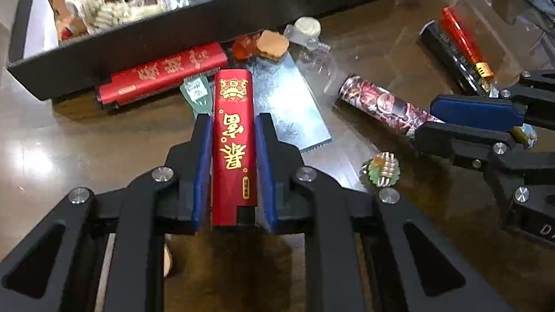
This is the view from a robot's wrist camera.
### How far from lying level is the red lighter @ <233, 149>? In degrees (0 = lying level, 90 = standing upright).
1 degree.

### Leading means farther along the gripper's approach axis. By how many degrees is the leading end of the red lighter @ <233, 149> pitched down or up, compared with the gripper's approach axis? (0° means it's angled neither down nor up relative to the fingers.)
38 degrees up.

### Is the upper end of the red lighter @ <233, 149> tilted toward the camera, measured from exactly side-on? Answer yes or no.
No.

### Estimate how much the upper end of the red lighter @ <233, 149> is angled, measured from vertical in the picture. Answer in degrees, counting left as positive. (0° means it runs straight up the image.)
-1

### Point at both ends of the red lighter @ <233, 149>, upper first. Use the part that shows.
<234, 69> and <232, 228>

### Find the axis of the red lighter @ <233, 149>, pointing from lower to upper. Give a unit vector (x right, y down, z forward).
(-0.06, -0.97, 0.24)

